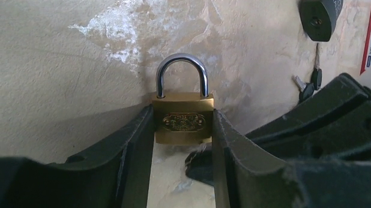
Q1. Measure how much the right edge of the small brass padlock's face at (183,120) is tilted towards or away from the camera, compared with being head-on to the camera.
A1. 5° towards the camera

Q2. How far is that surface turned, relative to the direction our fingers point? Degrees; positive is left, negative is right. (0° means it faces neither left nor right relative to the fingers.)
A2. 3

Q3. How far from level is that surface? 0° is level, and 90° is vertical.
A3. 43°

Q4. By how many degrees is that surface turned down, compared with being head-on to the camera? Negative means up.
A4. 32

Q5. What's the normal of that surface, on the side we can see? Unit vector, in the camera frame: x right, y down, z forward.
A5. x=-0.07, y=0.47, z=-0.88

